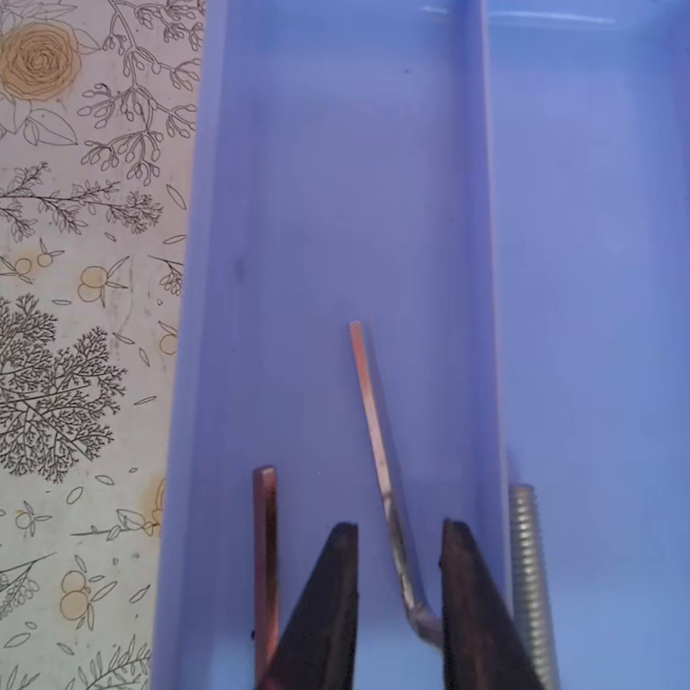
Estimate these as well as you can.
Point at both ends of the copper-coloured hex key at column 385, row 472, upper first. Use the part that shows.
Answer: column 353, row 321 and column 425, row 655
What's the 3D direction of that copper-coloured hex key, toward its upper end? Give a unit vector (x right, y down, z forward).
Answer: (-0.23, -0.97, 0.05)
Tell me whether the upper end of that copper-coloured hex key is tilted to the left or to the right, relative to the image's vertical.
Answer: Left
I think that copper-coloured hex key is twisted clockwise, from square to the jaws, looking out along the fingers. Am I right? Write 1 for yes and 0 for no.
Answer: 0
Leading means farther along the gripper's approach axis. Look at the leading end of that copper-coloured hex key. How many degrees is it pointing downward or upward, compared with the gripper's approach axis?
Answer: 53° up
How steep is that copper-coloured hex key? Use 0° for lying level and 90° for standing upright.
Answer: 1°
